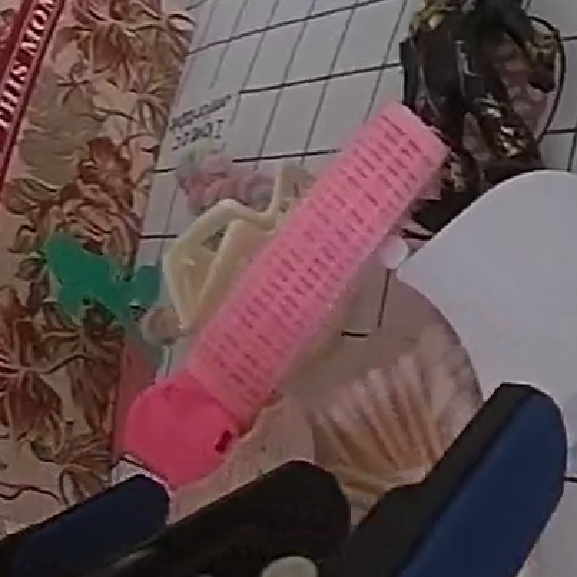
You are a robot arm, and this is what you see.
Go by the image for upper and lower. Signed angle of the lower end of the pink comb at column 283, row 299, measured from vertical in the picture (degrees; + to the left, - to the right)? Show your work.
Ends: lower column 160, row 483; upper column 423, row 124
Result: 36

